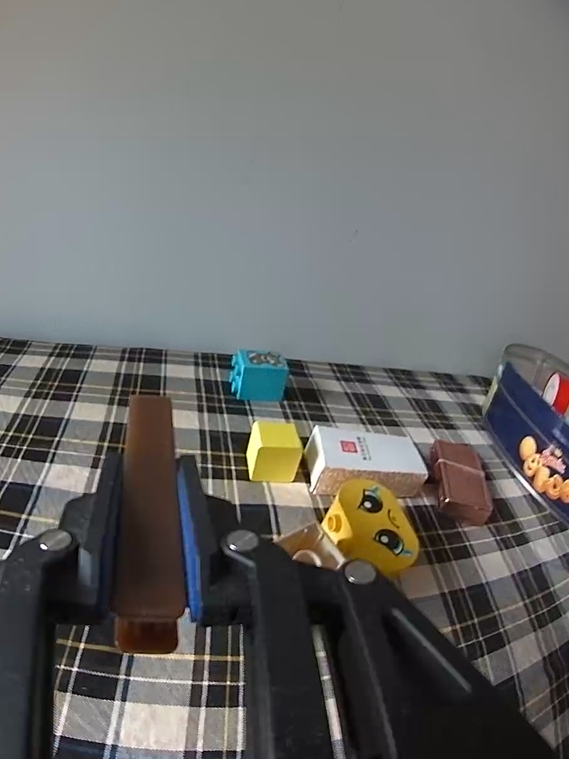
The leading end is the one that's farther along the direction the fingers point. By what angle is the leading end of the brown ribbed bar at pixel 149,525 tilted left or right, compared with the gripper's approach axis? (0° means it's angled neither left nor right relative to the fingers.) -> right by 1°
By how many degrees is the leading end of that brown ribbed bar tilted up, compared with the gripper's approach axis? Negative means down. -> 16
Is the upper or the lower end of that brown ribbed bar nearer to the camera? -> lower
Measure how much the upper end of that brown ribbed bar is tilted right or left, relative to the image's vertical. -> 0°
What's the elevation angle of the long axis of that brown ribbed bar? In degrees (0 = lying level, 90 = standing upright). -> 2°
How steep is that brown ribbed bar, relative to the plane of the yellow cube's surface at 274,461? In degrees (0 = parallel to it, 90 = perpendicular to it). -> 81°
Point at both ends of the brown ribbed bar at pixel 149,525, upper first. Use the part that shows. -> 150,395 and 148,653
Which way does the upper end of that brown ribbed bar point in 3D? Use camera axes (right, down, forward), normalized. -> x=-0.29, y=-0.54, z=0.79
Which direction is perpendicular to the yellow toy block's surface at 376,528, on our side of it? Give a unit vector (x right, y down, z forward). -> x=0.22, y=-0.85, z=-0.47
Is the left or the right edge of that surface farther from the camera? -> right
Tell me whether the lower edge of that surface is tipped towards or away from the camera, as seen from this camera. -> towards
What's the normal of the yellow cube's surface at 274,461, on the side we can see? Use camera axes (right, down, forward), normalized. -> x=0.21, y=0.43, z=-0.88
